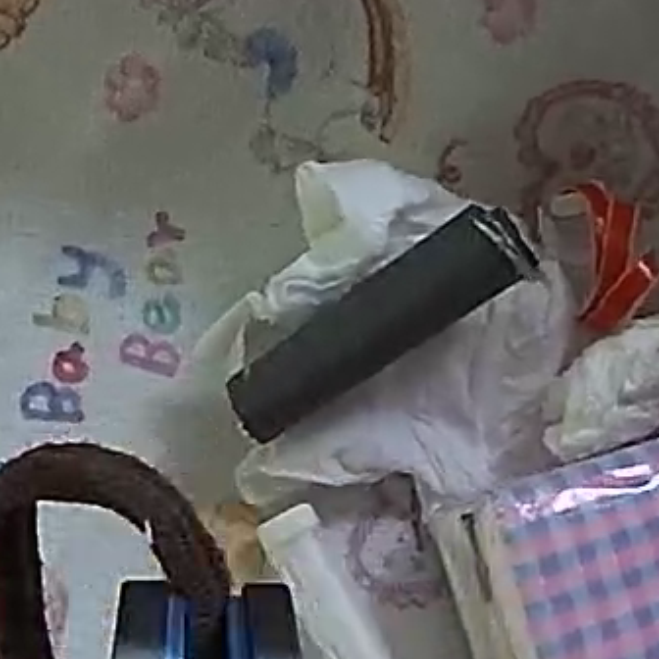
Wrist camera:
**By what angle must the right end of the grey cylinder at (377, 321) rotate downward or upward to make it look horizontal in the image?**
turn it down by 35 degrees

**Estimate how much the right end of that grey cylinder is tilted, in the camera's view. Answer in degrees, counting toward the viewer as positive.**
4

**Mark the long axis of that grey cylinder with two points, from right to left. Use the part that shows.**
(517, 223) and (235, 417)

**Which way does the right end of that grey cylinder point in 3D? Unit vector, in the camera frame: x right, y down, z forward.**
[0.82, -0.56, -0.10]

